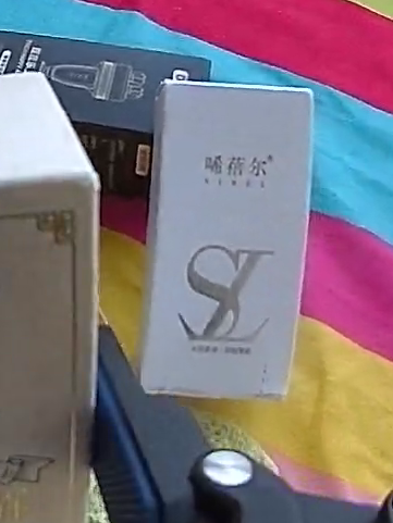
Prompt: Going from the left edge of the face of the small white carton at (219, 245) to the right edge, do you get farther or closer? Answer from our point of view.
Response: farther

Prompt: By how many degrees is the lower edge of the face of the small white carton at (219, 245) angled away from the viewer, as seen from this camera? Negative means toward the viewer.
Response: 4

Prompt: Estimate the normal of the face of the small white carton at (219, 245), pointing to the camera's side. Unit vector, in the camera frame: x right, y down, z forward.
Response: x=0.13, y=0.10, z=-0.99

